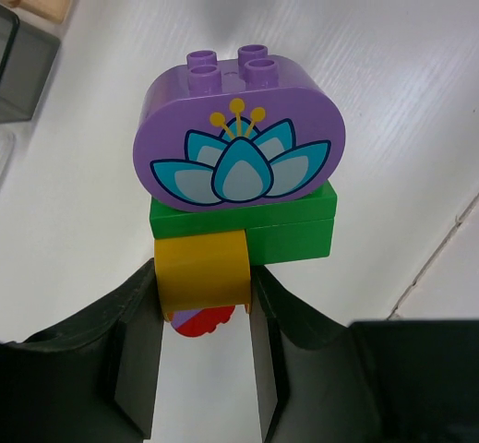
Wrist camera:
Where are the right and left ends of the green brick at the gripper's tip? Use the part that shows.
(337,206) and (151,229)

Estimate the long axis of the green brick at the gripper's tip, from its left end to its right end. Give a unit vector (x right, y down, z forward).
x=0.99, y=-0.12, z=0.04

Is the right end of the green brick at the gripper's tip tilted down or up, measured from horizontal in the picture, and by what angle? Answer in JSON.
{"direction": "up", "degrees": 7}

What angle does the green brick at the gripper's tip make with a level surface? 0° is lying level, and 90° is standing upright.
5°

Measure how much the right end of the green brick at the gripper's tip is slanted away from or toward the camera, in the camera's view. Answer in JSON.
{"direction": "away", "degrees": 3}

